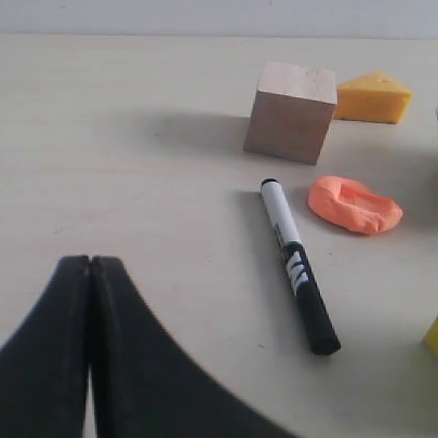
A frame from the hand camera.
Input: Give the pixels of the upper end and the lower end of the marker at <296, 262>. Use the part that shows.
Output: <267, 179> and <328, 354>
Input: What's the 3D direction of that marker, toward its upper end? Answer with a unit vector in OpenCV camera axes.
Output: [-0.12, -0.67, 0.73]
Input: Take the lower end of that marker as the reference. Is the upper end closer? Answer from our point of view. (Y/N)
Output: N
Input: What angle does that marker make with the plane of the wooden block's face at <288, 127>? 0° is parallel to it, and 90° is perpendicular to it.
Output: 74°
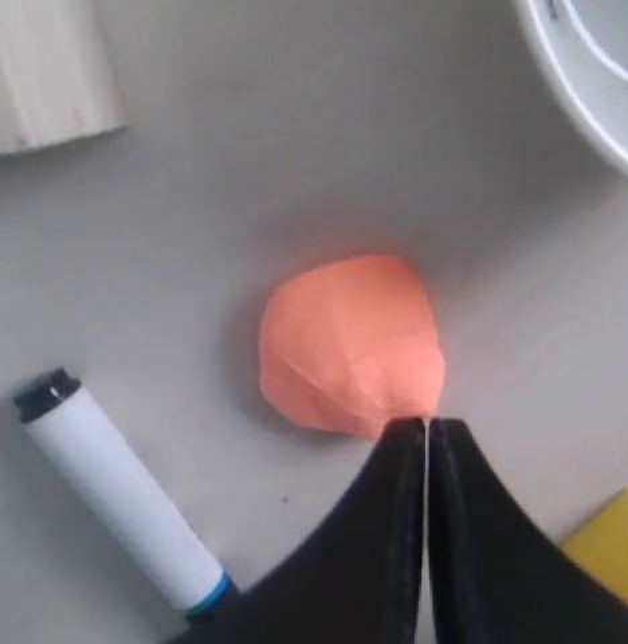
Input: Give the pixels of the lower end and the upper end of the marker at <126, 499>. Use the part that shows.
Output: <219, 615> and <31, 382>
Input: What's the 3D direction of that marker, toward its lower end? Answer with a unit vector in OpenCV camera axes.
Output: [0.51, 0.82, 0.26]
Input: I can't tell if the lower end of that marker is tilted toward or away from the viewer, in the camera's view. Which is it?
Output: away from the viewer
